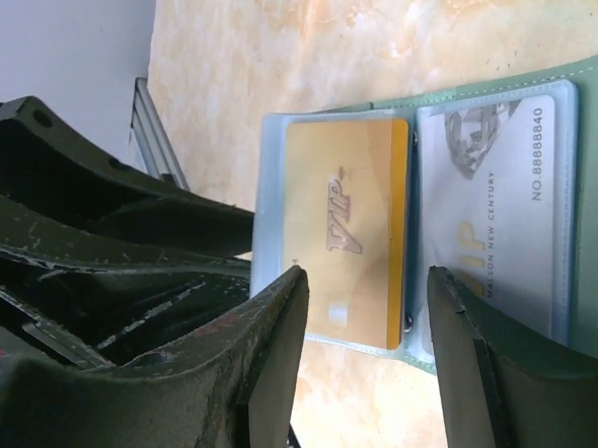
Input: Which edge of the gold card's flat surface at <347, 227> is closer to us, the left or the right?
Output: right
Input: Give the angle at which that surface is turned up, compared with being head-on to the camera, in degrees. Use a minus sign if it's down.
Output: -3
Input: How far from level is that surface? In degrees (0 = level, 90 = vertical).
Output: 21 degrees
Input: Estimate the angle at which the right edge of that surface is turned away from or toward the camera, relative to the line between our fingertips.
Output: 31 degrees toward
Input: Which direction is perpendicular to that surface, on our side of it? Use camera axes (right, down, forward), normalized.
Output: x=-0.65, y=0.04, z=-0.75
